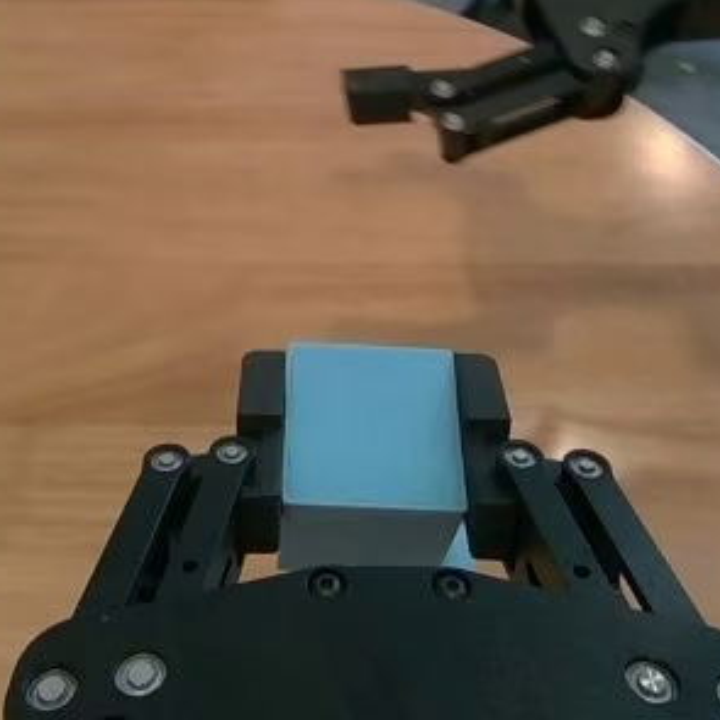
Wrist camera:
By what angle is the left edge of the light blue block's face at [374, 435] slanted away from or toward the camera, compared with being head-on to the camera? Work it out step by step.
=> Normal (right, down, forward): x=0.02, y=-0.59, z=-0.81
Result: Toward by 2 degrees
